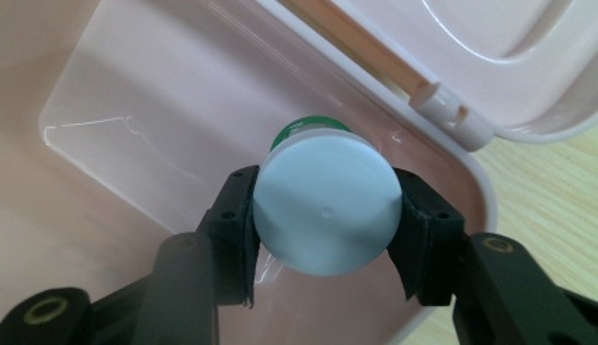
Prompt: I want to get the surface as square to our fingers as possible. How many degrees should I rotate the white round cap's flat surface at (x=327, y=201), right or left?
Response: turn it right by 1 degree

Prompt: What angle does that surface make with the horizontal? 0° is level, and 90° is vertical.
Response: 4 degrees

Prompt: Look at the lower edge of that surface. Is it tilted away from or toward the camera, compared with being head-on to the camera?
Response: away from the camera

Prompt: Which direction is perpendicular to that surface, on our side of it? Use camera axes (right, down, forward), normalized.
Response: x=0.01, y=0.18, z=-0.98

